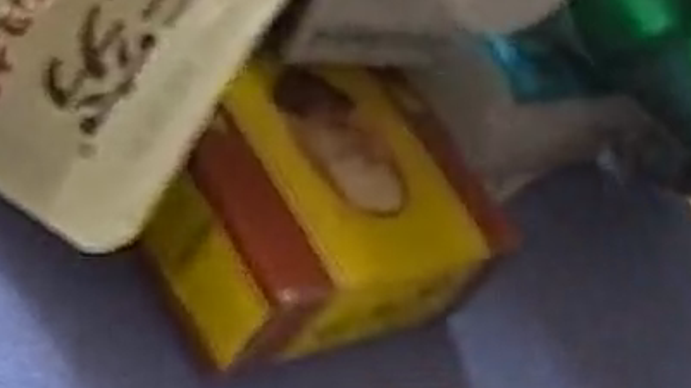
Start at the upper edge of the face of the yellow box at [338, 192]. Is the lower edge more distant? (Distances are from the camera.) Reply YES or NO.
NO

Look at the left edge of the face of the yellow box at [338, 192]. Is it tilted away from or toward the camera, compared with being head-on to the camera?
Toward.

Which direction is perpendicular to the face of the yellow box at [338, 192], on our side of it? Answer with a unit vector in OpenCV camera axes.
x=0.54, y=-0.59, z=-0.61

